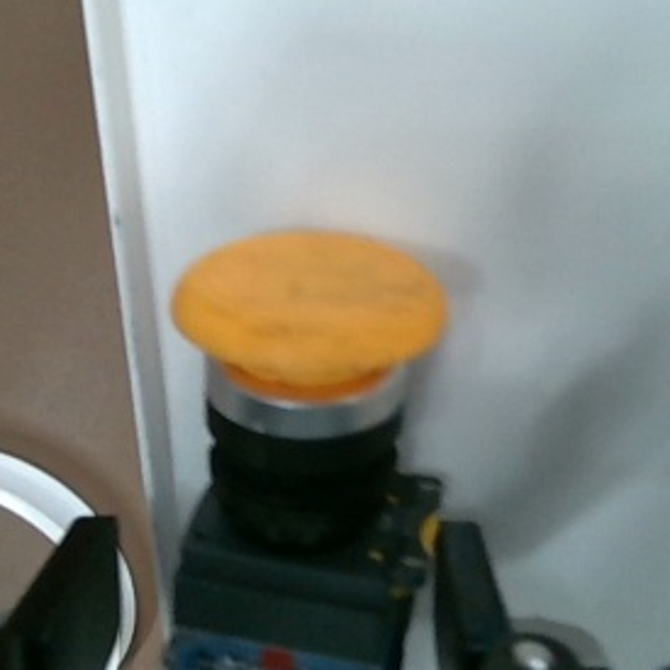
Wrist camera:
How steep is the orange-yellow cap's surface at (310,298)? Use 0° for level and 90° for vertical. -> 58 deg
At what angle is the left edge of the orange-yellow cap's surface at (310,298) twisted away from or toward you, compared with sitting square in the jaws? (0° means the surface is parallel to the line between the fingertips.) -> away from me by 1 deg
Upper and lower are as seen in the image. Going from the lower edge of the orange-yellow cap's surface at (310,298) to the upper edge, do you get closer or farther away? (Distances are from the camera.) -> farther away
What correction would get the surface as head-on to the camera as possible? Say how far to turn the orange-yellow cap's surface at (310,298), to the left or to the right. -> turn it to the right by 3 deg
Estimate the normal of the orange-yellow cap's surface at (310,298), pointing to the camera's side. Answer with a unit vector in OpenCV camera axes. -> [-0.02, -0.54, -0.84]
